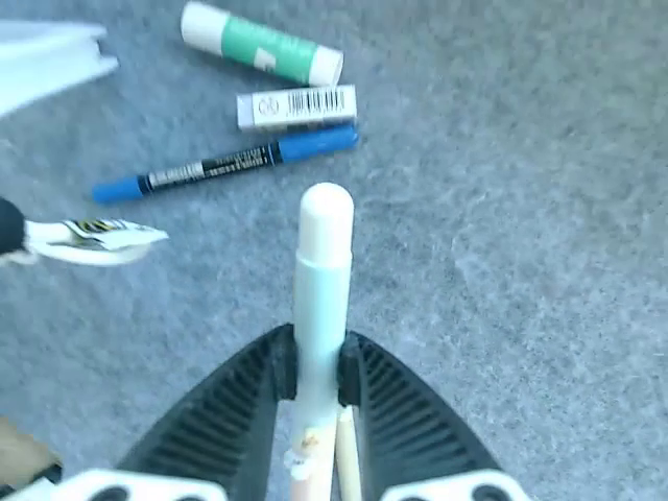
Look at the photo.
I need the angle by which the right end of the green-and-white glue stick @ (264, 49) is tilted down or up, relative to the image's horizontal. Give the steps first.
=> Ends: right (339, 75); left (181, 20)
Result: 19° down
